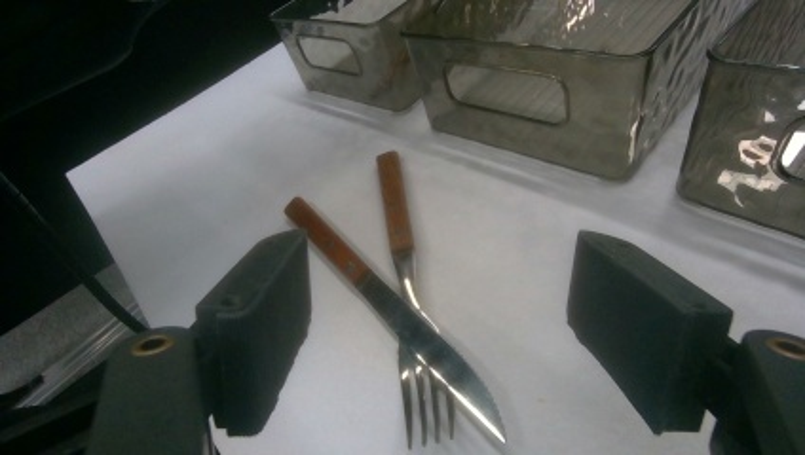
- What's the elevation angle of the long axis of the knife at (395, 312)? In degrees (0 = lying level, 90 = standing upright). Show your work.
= Ends: upper (291, 201); lower (511, 434)
Axis, lower to upper (right, down, forward): [-0.60, -0.51, 0.62]
Up: [-0.28, -0.65, -0.70]
Result: 4°
